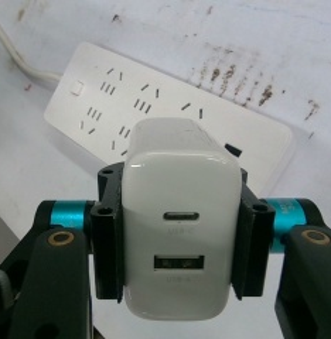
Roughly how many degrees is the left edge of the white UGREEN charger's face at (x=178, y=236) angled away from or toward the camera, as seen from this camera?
7° toward

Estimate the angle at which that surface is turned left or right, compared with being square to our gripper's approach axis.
1° left

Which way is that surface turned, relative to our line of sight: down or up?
Down

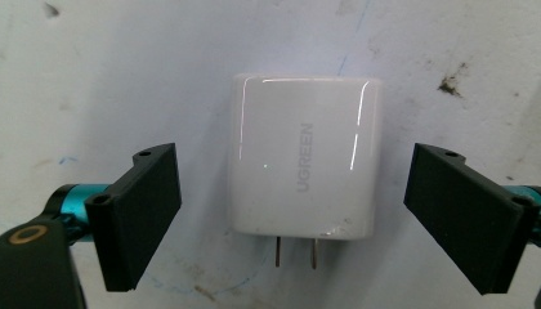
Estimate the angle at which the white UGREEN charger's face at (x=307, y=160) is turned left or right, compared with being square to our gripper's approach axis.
4° left

